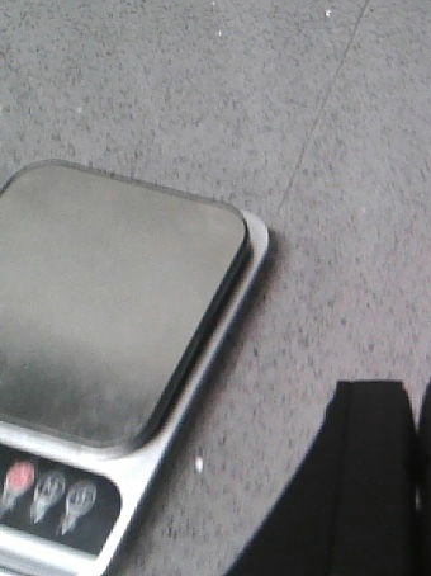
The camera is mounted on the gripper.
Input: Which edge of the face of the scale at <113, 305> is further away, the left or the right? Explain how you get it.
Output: Normal (right, down, forward): x=-0.18, y=-0.49, z=-0.85
Result: Left.
